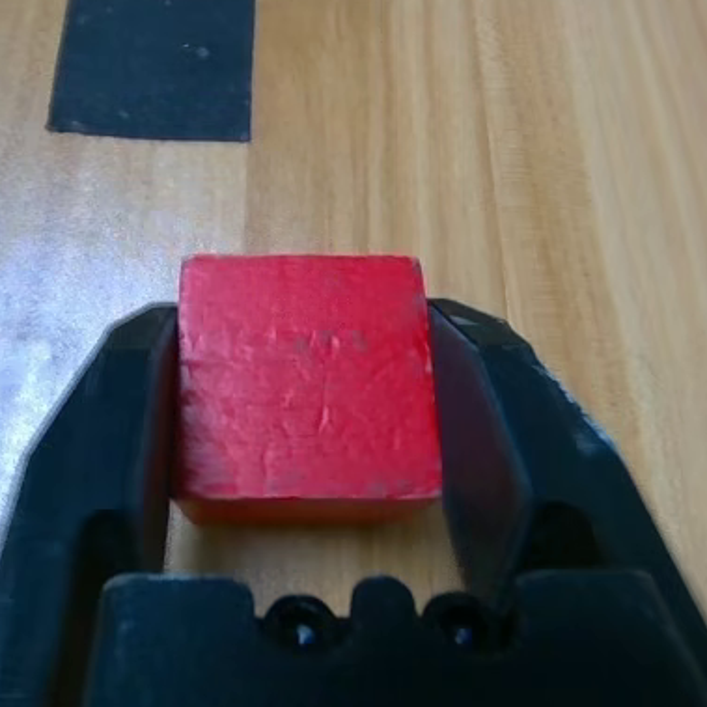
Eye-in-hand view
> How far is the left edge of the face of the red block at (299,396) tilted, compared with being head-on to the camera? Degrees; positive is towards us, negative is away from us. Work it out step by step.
Normal (right, down, forward): x=0.15, y=-0.34, z=-0.93
Result: 5
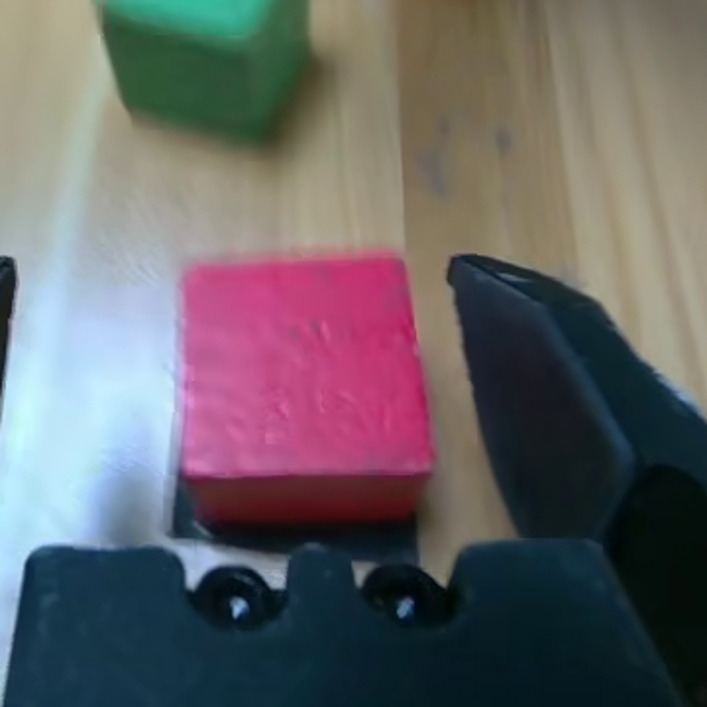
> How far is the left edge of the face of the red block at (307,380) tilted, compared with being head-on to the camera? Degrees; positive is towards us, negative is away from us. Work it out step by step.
Normal (right, down, forward): x=0.09, y=-0.37, z=-0.93
Result: 3
